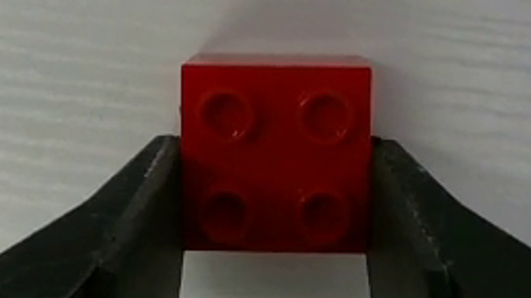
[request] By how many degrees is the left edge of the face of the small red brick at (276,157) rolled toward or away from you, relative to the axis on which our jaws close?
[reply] away from me by 1°
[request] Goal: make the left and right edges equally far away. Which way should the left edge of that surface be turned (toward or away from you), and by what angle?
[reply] turn it toward me by 2°
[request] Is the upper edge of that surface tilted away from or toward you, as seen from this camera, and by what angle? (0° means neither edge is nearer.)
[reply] toward me by 9°
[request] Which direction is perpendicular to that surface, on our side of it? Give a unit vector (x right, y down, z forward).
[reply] [-0.04, 0.14, -0.99]
